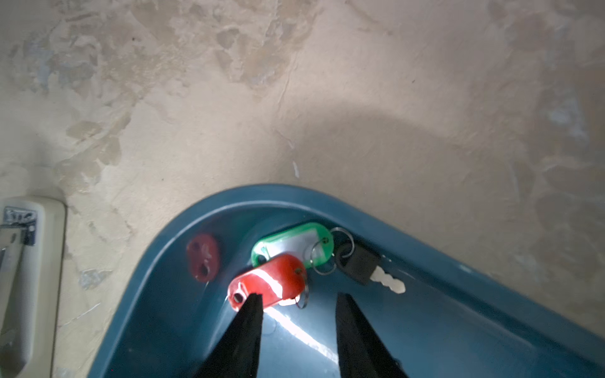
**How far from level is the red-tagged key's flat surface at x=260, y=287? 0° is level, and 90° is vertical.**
5°

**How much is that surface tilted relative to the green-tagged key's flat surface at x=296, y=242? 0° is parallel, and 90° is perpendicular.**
5°

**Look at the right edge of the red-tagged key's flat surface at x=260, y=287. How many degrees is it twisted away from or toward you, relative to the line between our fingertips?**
toward by 12°

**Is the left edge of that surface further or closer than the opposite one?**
further

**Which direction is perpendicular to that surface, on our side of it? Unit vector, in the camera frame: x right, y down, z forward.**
x=-0.19, y=0.05, z=-0.98

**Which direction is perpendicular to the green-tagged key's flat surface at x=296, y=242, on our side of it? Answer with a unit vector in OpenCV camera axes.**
x=-0.17, y=-0.03, z=-0.98

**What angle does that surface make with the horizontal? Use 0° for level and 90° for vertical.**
2°

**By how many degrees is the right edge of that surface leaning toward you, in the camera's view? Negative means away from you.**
12

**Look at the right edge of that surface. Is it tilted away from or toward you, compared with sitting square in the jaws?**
toward

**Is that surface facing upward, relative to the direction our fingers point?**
yes

